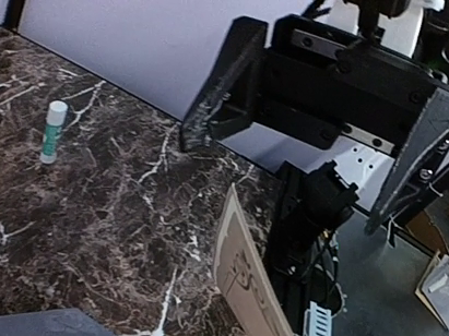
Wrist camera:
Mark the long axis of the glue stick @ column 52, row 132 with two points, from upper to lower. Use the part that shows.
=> column 60, row 100 and column 46, row 163
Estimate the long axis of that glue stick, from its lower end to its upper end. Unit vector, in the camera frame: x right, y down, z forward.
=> [0.45, -0.71, -0.54]
